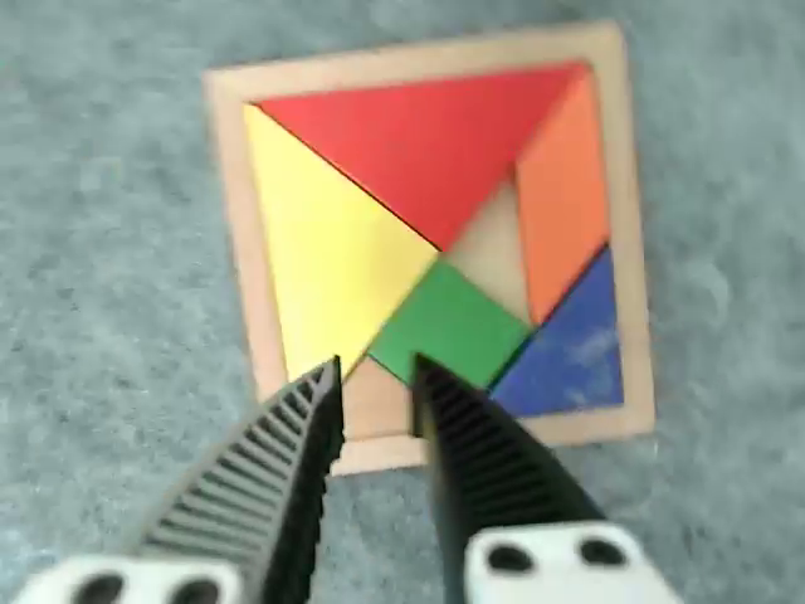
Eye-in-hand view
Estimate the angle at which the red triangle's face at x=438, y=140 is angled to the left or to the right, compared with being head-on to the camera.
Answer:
7 degrees right.
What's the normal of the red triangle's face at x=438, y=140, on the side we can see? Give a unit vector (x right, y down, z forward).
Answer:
[0.06, 0.08, -0.99]
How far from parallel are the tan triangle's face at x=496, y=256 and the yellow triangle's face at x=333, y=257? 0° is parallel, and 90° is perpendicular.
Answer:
3 degrees.
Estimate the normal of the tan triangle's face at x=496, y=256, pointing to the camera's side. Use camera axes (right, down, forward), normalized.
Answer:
[0.02, 0.13, -0.99]
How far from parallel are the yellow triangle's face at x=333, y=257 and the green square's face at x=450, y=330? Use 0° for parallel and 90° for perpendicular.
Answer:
2 degrees.
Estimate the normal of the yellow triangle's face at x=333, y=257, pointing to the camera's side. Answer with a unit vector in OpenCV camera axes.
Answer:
[0.04, 0.09, -1.00]
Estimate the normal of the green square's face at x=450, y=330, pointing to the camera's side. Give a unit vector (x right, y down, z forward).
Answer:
[0.08, 0.10, -0.99]
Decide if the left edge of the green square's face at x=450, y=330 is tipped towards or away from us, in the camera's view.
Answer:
Towards.
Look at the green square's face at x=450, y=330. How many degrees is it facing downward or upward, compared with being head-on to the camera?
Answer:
9 degrees down.
